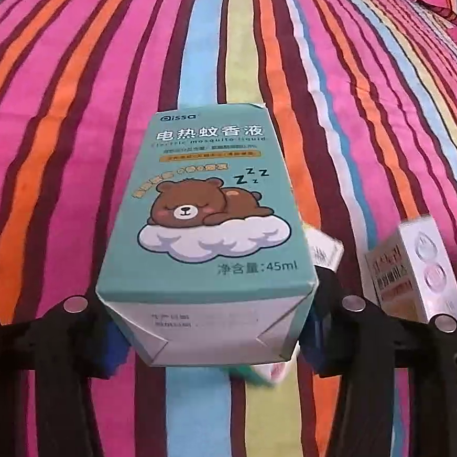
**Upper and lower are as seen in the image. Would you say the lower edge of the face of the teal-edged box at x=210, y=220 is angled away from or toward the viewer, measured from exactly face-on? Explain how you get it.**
Normal (right, down, forward): x=-0.05, y=-0.67, z=-0.74
Result: toward the viewer

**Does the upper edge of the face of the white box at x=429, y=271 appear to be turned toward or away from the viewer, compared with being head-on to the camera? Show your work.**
Normal (right, down, forward): x=0.05, y=-0.40, z=-0.91
Result: away from the viewer

